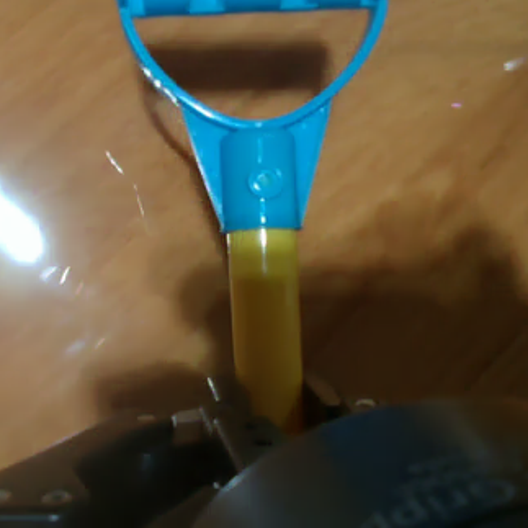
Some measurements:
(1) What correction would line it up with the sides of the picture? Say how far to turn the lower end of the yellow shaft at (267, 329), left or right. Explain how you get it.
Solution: Ends: lower (275, 433); upper (259, 229)
Result: Turn it 4° left.
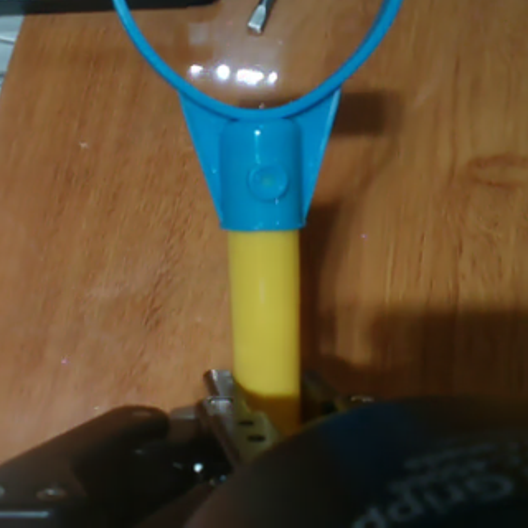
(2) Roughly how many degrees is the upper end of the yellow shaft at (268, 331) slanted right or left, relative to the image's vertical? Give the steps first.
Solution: Ends: upper (261, 231); lower (274, 435)
Result: 4° left.
